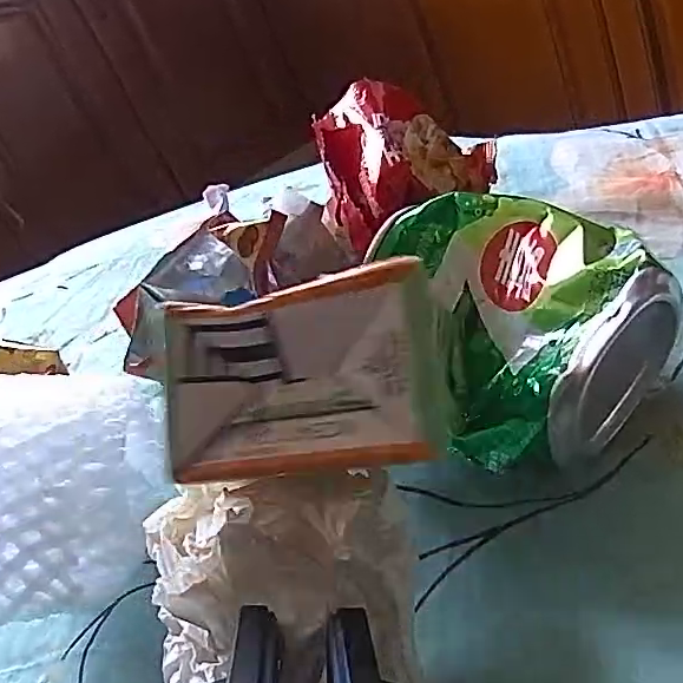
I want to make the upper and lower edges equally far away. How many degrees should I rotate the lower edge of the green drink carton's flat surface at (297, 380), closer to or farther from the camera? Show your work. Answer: Normal (right, down, forward): [-0.25, -0.18, -0.95]
Result: Turn it farther from the camera by 8°.
